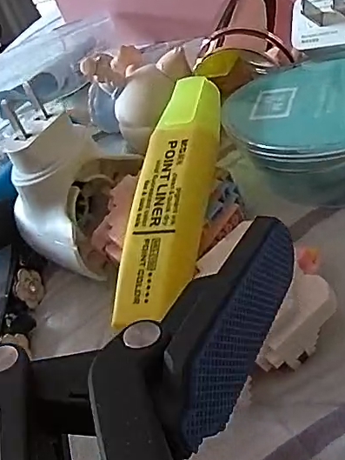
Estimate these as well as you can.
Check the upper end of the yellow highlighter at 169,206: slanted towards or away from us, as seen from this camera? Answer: away
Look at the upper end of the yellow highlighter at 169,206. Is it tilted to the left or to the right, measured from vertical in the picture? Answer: right
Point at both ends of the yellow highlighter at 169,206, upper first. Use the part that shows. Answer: 202,76 and 147,338
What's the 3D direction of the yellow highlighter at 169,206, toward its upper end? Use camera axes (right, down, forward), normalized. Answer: [0.19, -0.83, 0.52]
